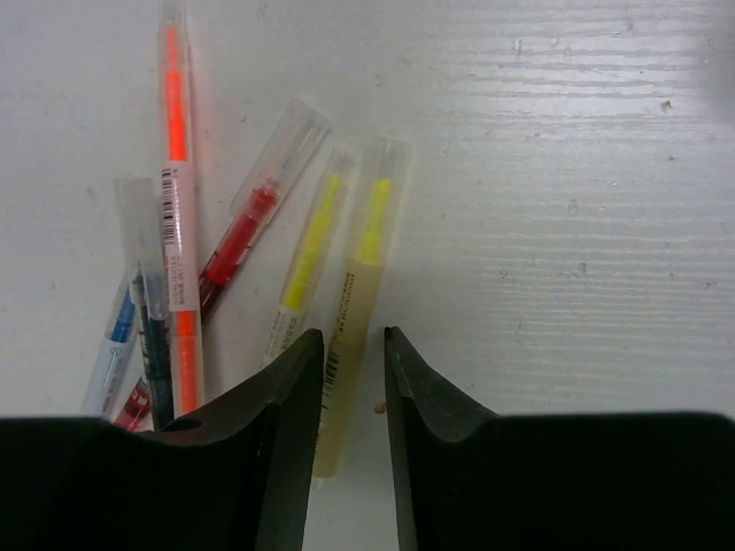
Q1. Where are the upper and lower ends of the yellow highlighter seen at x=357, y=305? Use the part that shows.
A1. x=390, y=139 and x=322, y=478

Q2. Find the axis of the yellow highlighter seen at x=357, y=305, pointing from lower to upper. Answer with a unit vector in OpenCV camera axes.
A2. [0.19, -0.97, -0.16]

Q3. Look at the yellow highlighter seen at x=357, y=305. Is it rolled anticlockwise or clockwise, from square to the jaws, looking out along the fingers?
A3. clockwise

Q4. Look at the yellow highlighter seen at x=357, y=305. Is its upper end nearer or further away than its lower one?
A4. nearer

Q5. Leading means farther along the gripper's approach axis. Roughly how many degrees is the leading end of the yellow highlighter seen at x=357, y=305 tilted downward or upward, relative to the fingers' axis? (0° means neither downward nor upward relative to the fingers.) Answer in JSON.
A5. {"direction": "up", "degrees": 49}

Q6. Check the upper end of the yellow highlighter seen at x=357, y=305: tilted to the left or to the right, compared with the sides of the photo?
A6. right

